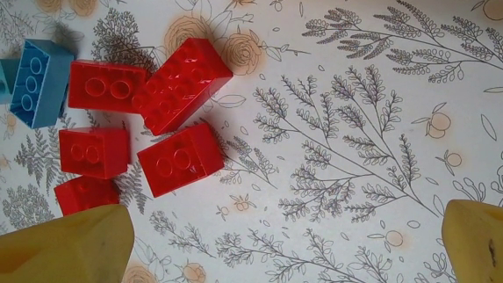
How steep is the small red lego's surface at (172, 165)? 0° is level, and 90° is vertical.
3°
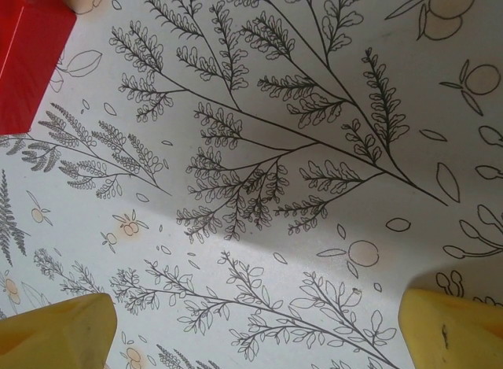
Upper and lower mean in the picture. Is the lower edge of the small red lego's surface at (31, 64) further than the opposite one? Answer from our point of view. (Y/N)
Y
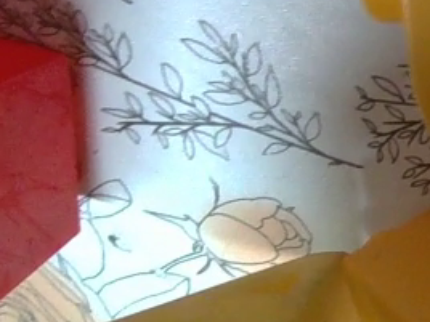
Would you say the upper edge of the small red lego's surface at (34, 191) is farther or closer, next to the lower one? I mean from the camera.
Closer
